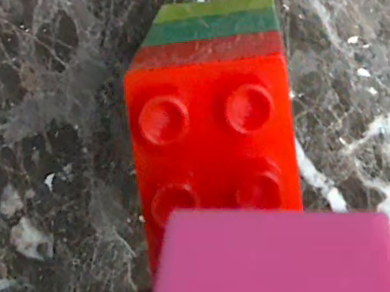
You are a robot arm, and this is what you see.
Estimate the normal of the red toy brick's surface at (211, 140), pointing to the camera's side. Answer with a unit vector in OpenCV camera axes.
[-0.09, 0.31, -0.95]
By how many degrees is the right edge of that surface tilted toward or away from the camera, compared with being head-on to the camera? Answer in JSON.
{"direction": "toward", "degrees": 4}
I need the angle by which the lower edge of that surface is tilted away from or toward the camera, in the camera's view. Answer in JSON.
{"direction": "away", "degrees": 17}
